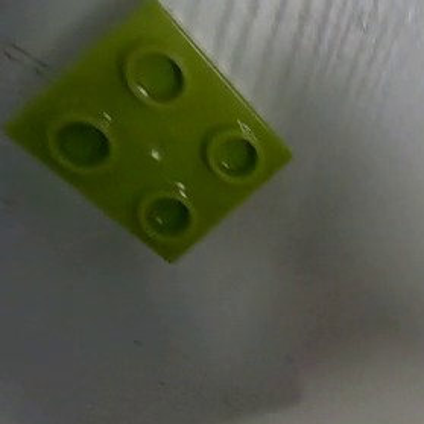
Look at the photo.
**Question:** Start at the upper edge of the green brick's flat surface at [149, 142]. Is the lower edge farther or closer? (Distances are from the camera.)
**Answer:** Farther.

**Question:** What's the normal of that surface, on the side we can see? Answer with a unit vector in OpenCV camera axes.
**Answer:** [0.08, 0.30, -0.95]

